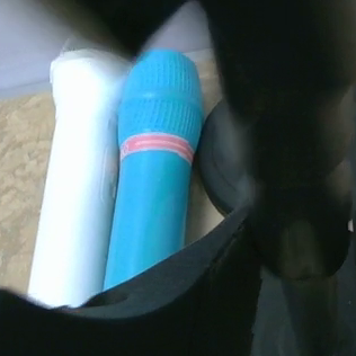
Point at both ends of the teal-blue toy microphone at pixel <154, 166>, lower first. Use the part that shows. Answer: <140, 289> and <168, 50>
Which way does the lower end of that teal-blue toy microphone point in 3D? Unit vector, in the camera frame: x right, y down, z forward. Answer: (-0.06, 0.91, -0.41)
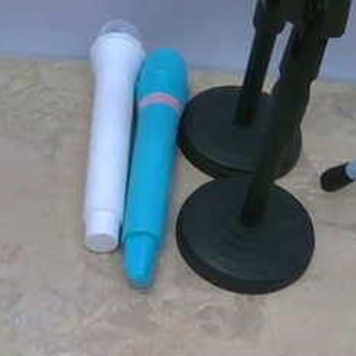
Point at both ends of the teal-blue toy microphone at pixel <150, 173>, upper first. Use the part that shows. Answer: <166, 49> and <136, 288>
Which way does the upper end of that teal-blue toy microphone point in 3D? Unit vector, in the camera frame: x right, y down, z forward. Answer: (0.08, -0.75, 0.66)
